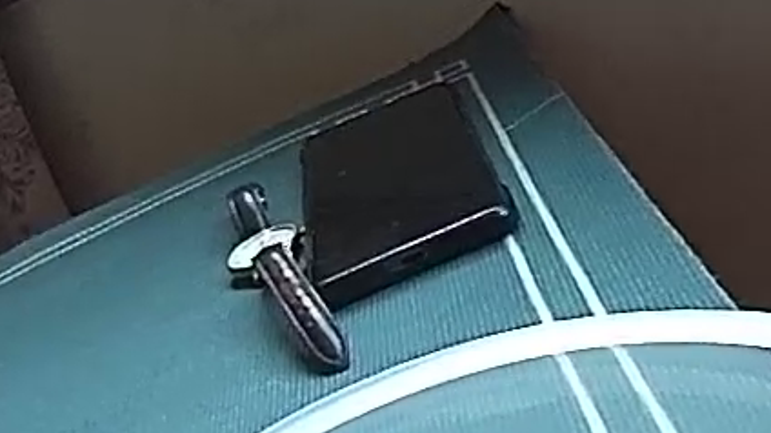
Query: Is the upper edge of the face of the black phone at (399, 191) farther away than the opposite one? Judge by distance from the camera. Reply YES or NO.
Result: YES
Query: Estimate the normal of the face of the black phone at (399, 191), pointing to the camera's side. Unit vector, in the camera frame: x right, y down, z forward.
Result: x=-0.38, y=-0.85, z=-0.37
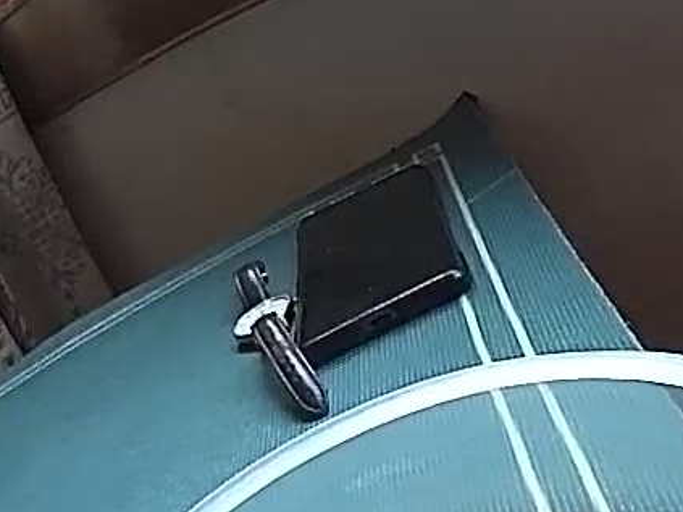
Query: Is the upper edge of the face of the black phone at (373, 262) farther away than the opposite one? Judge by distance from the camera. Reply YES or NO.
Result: YES
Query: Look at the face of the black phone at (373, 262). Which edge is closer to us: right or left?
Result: The right edge.
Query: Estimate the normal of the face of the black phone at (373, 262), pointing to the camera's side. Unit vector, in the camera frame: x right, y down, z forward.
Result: x=-0.45, y=-0.83, z=-0.32
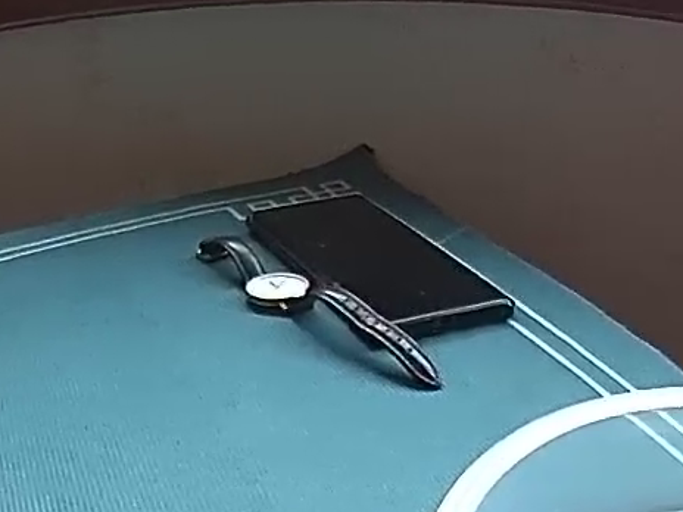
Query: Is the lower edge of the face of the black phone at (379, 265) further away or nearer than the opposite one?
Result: Nearer.
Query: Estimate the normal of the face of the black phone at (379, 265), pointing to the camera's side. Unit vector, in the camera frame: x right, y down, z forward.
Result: x=-0.01, y=-0.92, z=-0.39
